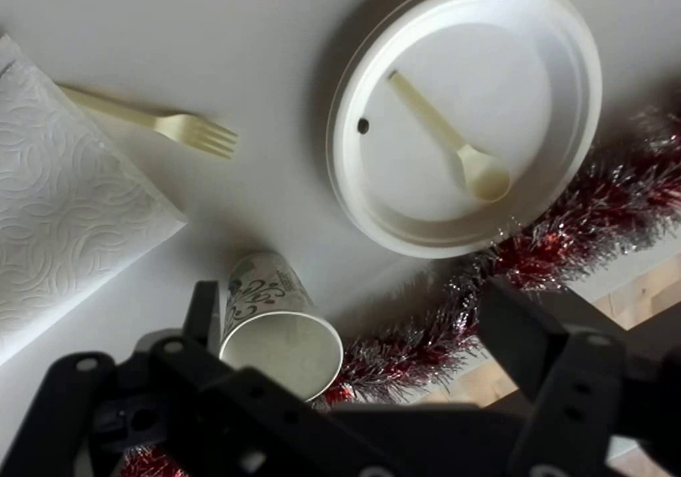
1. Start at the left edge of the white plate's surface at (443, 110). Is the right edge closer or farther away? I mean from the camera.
farther away
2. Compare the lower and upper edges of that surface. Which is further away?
the lower edge
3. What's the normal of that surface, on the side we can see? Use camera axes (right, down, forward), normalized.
x=0.26, y=0.41, z=-0.88
